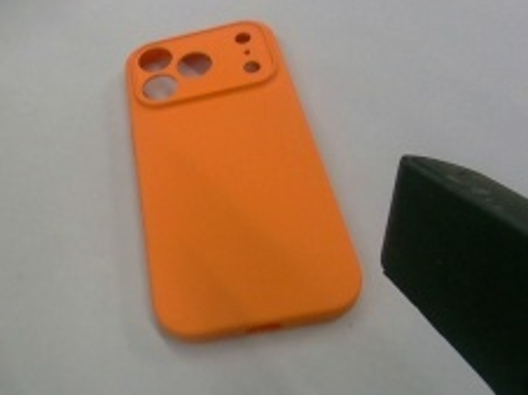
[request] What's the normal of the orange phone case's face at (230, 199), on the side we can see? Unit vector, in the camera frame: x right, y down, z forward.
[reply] [-0.02, -0.51, -0.86]
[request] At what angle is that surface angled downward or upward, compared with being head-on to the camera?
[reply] Upward by 31 degrees
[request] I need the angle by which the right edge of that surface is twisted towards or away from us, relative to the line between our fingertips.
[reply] Towards us by 13 degrees
